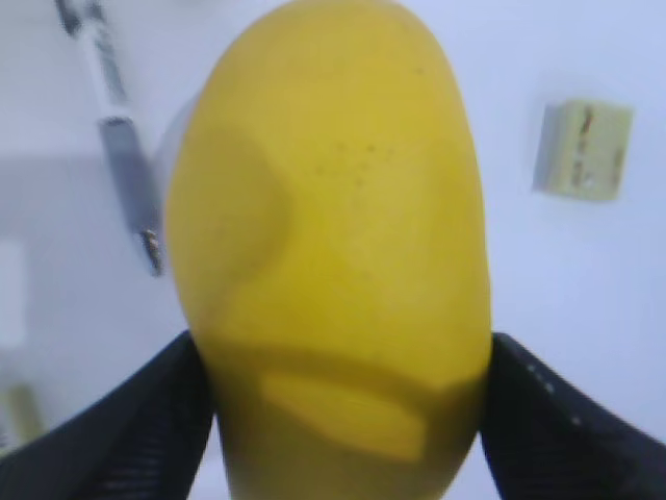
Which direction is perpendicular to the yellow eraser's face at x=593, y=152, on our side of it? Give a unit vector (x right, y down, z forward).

x=-0.04, y=0.09, z=-1.00

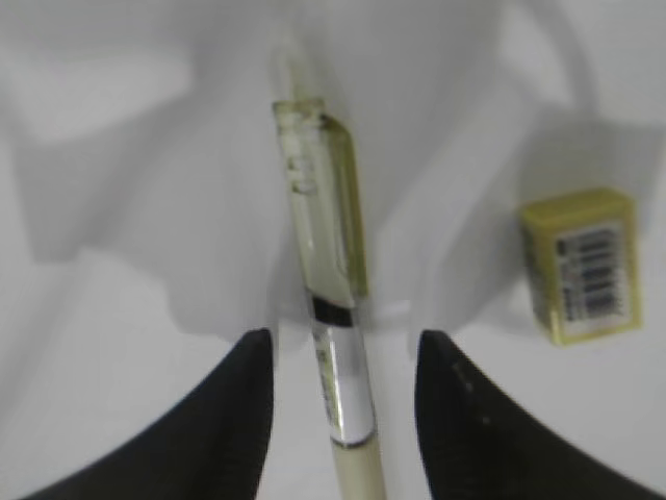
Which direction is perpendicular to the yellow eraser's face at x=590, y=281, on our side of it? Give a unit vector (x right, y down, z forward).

x=0.01, y=0.32, z=-0.95

